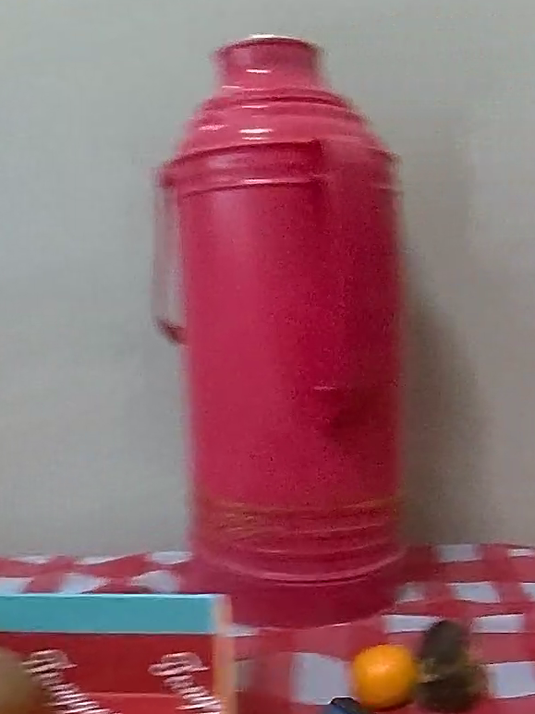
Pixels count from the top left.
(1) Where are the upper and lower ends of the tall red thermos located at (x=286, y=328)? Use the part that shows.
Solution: (x=264, y=36) and (x=282, y=626)
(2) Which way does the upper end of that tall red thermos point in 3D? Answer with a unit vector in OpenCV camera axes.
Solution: [-0.01, -0.99, -0.10]
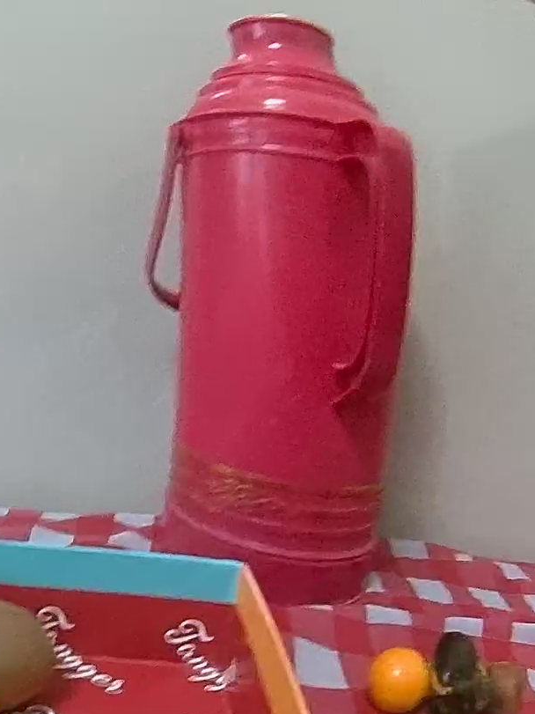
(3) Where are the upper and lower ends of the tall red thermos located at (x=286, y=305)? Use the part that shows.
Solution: (x=262, y=14) and (x=260, y=601)
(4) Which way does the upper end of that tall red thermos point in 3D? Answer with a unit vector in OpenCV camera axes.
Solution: [0.07, -0.99, -0.10]
